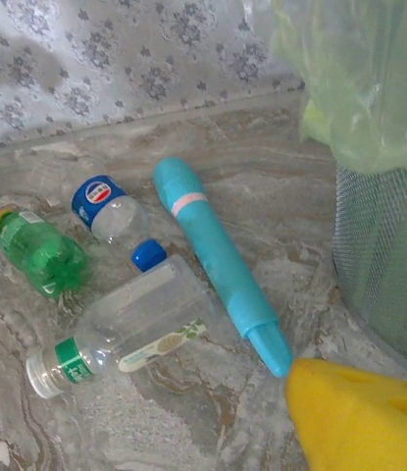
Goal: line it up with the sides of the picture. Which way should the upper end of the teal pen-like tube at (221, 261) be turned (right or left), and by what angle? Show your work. Ends: upper (162, 160); lower (288, 375)
Result: turn it 30° right
